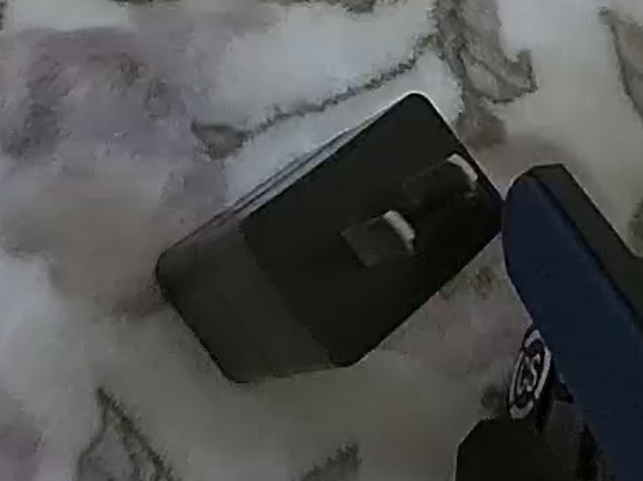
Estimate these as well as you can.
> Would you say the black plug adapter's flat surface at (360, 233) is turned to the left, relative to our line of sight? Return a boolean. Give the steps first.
Normal (right, down, forward): x=0.35, y=-0.12, z=-0.93
Result: false
